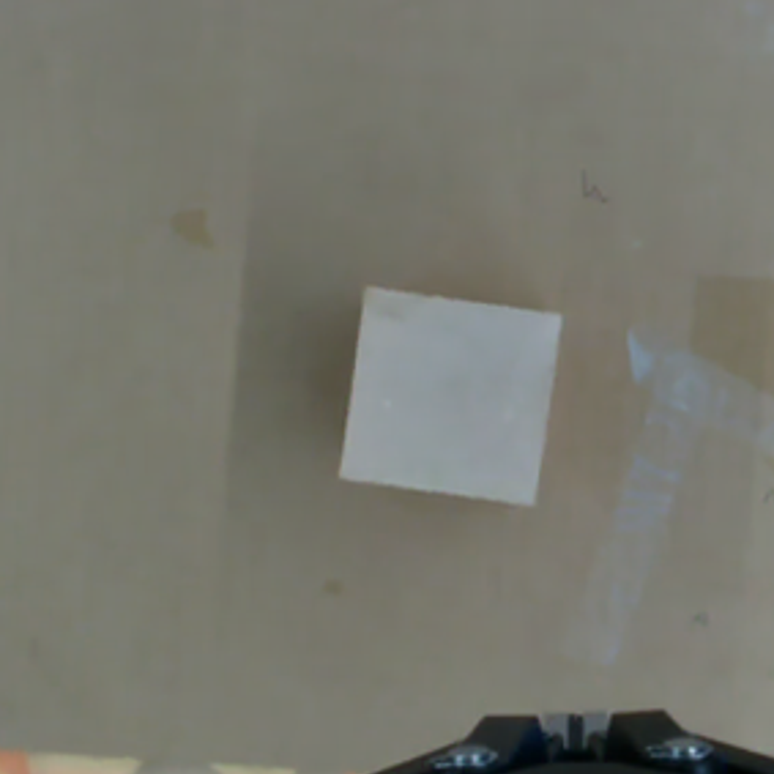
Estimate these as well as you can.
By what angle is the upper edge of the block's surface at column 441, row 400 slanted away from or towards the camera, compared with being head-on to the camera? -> towards the camera by 3 deg
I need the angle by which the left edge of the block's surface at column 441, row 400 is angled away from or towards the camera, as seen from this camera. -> away from the camera by 4 deg
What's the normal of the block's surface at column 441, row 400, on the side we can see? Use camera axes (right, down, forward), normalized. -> x=-0.11, y=0.04, z=-0.99
